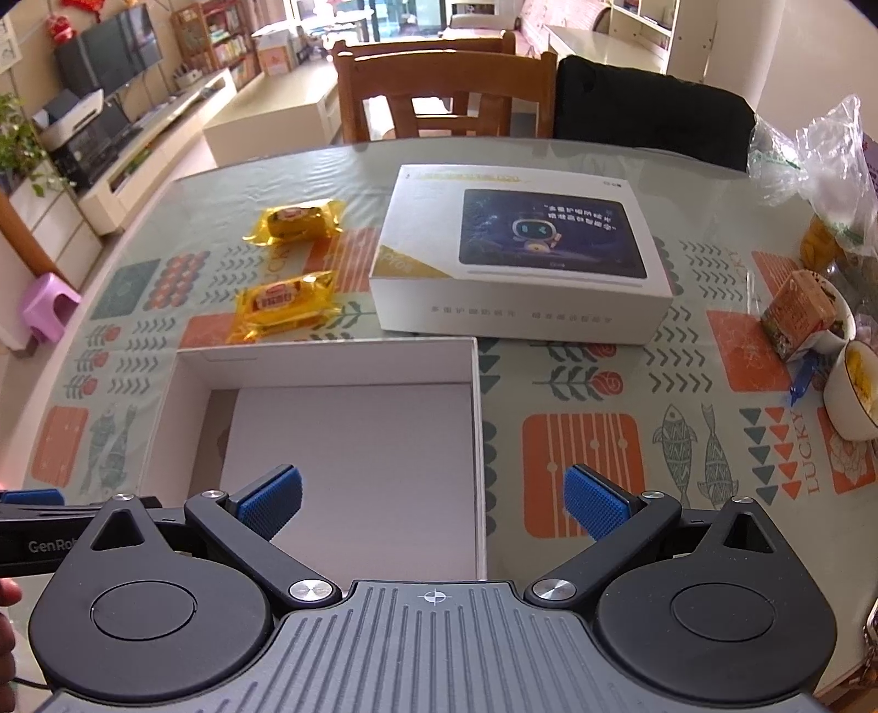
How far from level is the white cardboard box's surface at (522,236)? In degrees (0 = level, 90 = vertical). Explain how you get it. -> Normal (right, down, forward): x=-0.05, y=-0.54, z=-0.84
Up: x=-0.05, y=-0.55, z=-0.84
Result: 0 degrees
